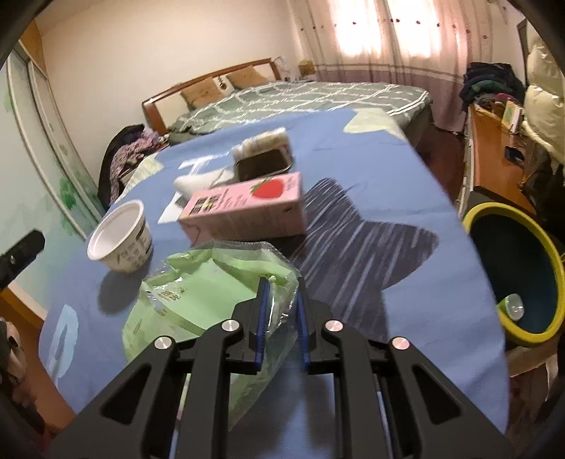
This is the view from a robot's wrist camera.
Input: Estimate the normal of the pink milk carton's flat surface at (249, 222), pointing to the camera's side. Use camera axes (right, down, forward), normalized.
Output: [-0.05, 0.62, -0.79]
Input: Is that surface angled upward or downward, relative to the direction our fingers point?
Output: down
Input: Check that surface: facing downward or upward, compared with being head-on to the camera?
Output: down
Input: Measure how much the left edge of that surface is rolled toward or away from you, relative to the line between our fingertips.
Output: 3 deg away
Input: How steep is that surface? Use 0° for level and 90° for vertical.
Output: 83 deg
